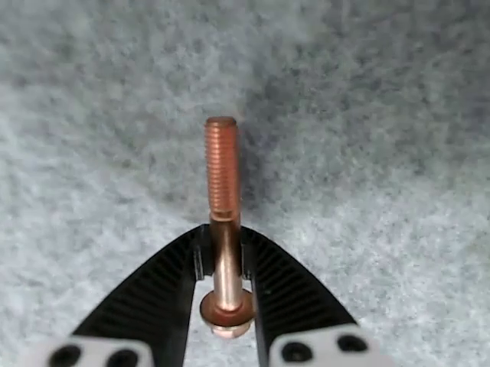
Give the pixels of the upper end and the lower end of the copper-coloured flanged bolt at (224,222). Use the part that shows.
(221,117) and (228,337)

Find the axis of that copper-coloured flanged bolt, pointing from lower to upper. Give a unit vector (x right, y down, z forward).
[-0.01, -0.93, -0.36]

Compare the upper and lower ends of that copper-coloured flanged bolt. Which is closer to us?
upper

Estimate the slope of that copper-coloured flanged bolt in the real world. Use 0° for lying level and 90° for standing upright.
3°

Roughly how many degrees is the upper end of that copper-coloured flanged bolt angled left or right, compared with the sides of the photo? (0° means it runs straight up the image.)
2° left

